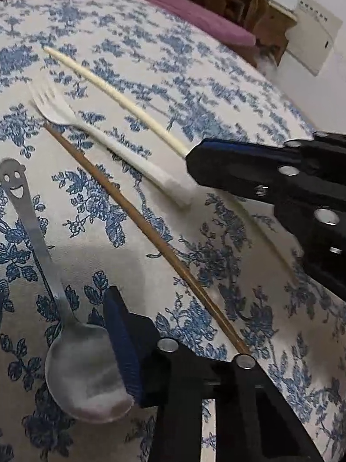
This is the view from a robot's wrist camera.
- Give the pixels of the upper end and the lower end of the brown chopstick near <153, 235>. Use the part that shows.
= <45, 124> and <247, 356>
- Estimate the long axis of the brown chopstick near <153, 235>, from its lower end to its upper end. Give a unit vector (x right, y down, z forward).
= [-0.68, -0.73, 0.09]
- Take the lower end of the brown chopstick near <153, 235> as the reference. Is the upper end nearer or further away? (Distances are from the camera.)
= Further away
